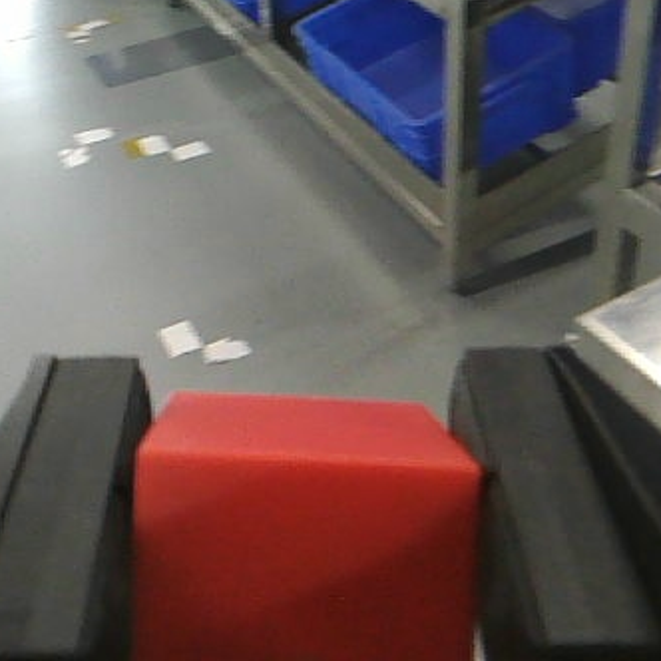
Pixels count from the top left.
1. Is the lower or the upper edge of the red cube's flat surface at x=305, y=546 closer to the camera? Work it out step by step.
Normal (right, down, forward): (0.09, 0.29, -0.95)
Result: upper
